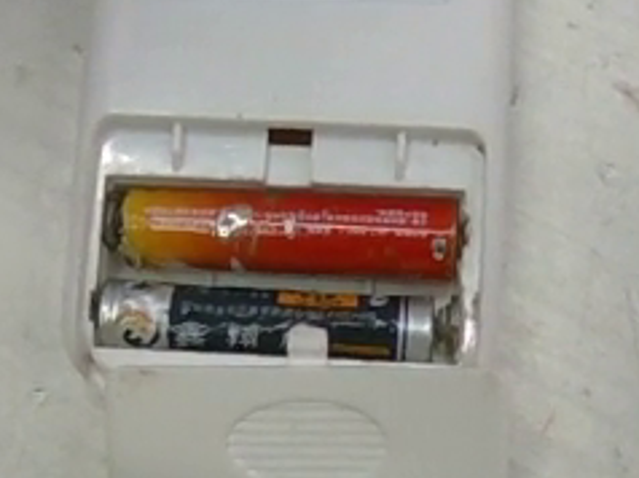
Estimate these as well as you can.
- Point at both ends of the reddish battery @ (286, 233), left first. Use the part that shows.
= (108, 225) and (460, 241)
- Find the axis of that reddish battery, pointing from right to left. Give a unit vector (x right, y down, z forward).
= [-1.00, -0.04, 0.08]
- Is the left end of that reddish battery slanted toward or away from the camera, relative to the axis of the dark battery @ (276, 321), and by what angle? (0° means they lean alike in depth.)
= 0°
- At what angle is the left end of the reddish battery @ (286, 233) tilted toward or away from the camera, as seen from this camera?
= away from the camera by 6°
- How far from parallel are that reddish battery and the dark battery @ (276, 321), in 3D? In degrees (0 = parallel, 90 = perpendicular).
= 0°
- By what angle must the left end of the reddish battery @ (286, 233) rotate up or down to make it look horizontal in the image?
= turn it down by 3°
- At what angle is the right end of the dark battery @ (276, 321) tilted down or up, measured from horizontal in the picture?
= down by 3°
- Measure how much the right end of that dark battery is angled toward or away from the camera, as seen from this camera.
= toward the camera by 7°
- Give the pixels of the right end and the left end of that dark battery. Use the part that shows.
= (452, 329) and (97, 313)
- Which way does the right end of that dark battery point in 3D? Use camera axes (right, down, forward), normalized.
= [1.00, 0.04, -0.08]
